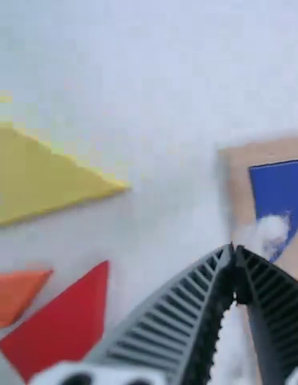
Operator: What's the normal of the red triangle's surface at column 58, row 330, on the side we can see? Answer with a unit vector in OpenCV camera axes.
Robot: [-0.35, -0.08, -0.93]
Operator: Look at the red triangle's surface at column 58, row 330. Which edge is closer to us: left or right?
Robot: right
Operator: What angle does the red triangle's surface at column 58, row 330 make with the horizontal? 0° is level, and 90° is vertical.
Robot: 5 deg
